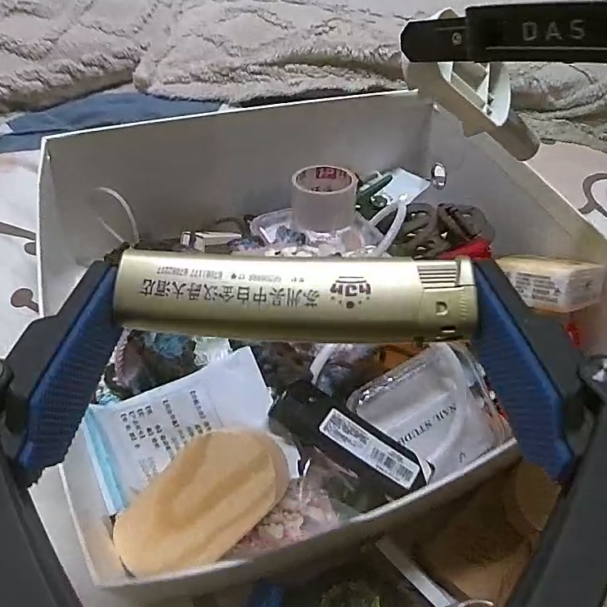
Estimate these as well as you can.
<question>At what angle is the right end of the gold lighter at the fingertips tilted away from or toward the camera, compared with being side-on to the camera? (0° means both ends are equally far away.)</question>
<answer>2 deg toward.</answer>
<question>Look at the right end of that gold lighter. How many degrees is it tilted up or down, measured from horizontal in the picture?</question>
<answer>1 deg down.</answer>
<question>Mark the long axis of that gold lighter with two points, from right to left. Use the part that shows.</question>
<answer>(476, 296) and (114, 290)</answer>
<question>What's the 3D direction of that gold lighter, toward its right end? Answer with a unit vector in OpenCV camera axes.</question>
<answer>x=1.00, y=0.02, z=-0.02</answer>
